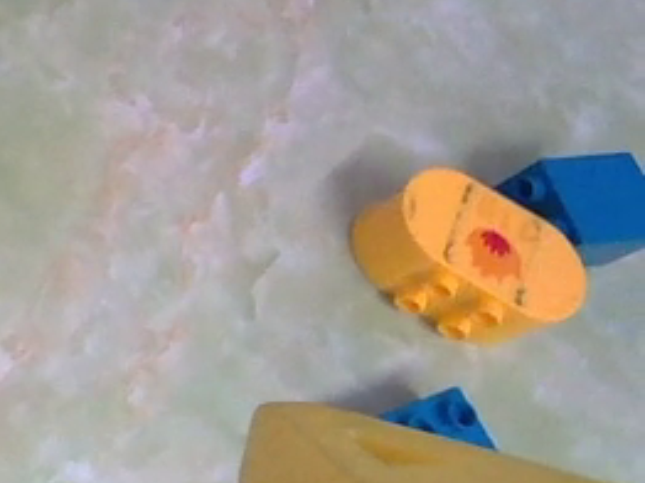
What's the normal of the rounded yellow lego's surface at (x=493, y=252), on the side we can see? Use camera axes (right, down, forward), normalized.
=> x=0.49, y=-0.34, z=-0.81
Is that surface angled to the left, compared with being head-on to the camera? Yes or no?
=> No.
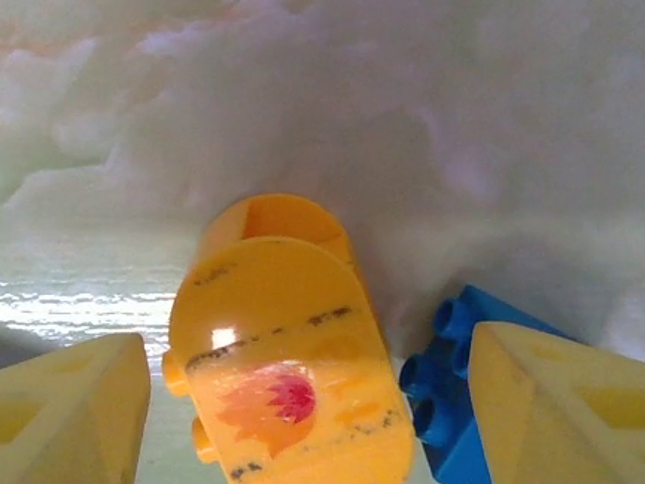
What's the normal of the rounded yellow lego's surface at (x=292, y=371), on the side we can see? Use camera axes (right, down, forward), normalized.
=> x=0.01, y=0.34, z=-0.94
